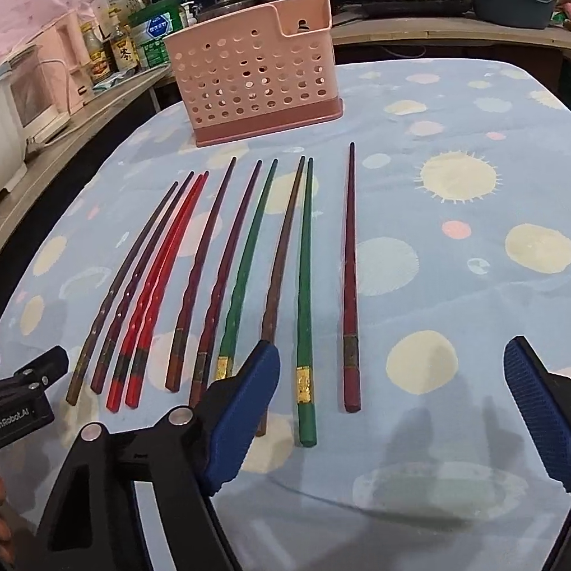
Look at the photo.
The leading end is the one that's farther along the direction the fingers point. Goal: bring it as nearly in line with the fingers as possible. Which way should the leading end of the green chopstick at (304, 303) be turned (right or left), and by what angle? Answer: Turn it 10° right
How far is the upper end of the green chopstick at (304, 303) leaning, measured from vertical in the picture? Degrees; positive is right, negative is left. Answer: 1
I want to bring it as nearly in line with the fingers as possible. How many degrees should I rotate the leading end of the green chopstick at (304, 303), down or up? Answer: Turn it 30° down
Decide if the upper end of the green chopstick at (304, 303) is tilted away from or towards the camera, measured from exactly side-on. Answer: Away
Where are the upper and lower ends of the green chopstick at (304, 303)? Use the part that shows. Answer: (311, 158) and (307, 447)
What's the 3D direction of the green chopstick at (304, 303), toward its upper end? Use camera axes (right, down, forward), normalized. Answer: x=0.06, y=-0.76, z=0.65
